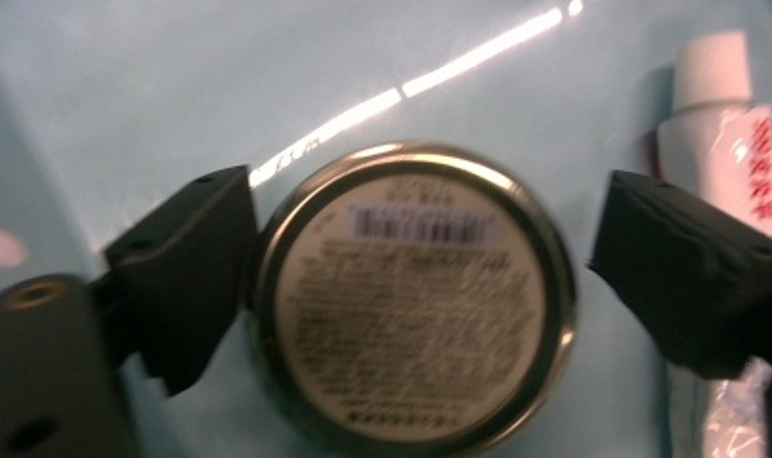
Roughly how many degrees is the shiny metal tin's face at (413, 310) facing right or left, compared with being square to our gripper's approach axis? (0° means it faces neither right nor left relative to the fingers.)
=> 2° right.
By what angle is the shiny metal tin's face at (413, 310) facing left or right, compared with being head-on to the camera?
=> 4° right.
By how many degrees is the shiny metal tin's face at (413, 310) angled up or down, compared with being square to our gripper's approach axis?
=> 17° up.
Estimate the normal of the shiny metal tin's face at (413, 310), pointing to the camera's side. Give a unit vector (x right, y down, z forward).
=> (0.00, 0.01, -1.00)
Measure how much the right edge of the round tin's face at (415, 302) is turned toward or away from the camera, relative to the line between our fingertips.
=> 2° away from the camera.
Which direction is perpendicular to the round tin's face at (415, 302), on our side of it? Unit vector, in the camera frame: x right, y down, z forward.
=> (0.00, 0.01, -1.00)
